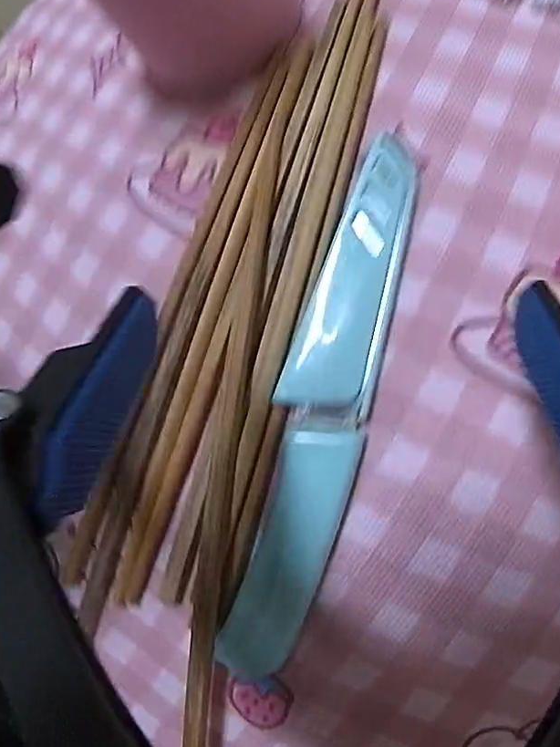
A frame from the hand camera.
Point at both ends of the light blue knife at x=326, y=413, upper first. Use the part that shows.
x=392, y=133 and x=252, y=680

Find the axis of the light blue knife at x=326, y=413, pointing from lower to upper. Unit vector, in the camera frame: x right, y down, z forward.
(0.26, -0.96, 0.06)

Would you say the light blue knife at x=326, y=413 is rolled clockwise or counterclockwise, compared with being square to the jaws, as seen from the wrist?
clockwise

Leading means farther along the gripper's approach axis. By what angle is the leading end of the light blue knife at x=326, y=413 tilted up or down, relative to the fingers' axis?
up by 47 degrees

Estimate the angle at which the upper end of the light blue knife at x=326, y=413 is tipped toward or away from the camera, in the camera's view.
away by 1 degree

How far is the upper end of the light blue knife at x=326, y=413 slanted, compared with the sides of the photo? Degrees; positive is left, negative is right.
-14

